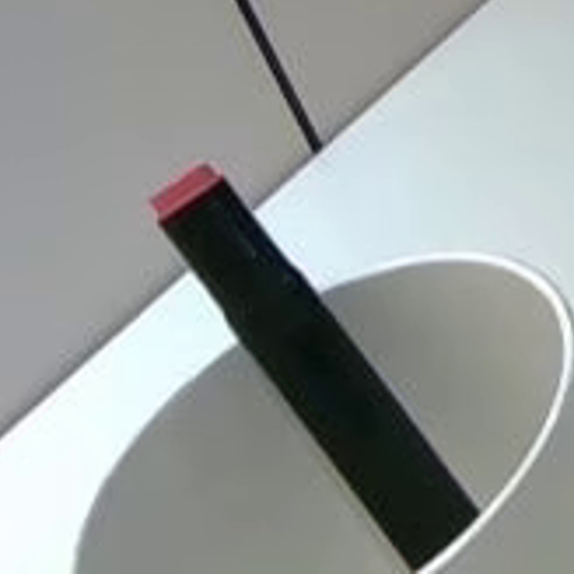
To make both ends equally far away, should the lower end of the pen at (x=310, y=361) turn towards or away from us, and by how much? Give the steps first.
Ends: lower (x=447, y=544); upper (x=175, y=181)
Axis, upper to lower (right, down, forward): (0.60, 0.80, 0.06)
Result: turn it towards us by 6 deg
